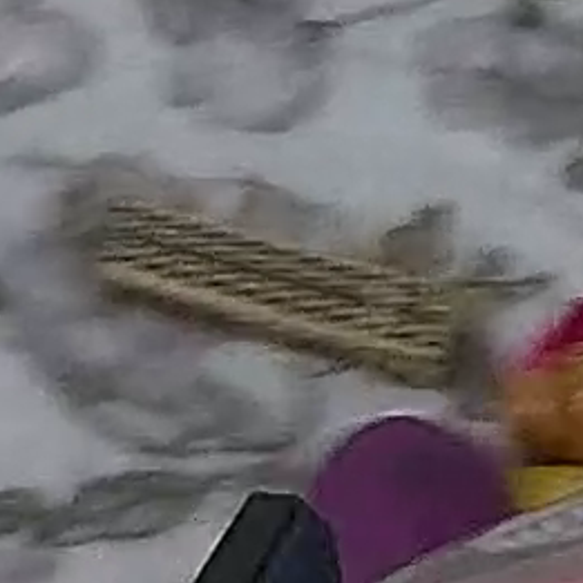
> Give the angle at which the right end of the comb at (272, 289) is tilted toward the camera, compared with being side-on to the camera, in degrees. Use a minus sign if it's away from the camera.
8
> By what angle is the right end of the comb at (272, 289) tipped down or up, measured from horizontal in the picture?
15 degrees down
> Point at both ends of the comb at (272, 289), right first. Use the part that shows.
(462, 340) and (84, 236)
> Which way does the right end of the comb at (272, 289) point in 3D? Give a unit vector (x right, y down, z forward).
x=0.96, y=0.25, z=-0.13
